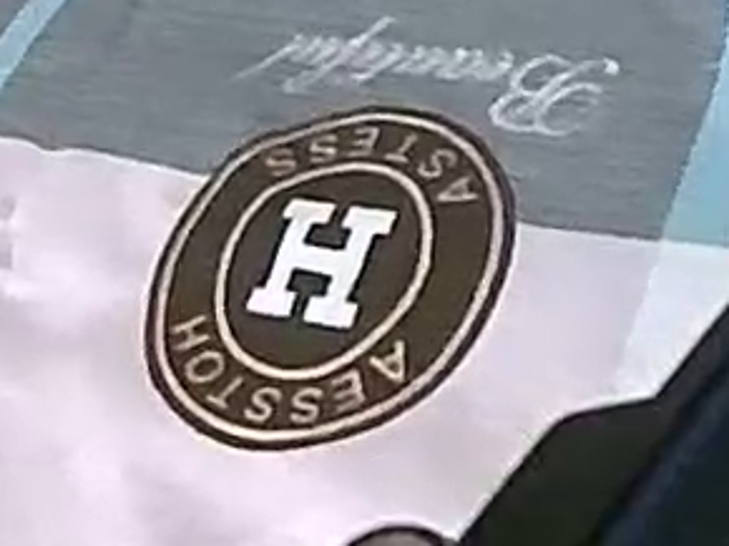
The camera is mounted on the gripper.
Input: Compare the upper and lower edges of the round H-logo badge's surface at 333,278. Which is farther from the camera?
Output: upper
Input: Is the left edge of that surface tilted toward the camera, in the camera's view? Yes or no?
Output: no
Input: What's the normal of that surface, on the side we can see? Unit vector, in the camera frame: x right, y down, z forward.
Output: [-0.41, -0.64, -0.66]
